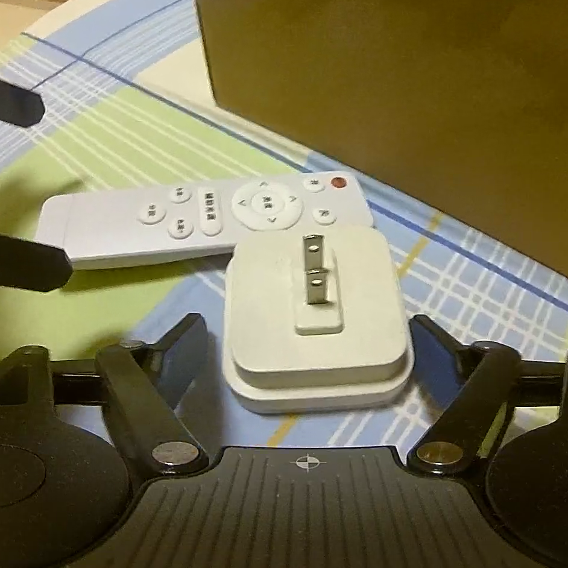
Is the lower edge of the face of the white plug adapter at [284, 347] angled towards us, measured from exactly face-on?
Yep.
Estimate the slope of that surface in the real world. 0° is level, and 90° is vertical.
2 degrees.
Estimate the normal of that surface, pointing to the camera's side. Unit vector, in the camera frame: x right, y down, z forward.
[-0.02, -0.50, -0.86]
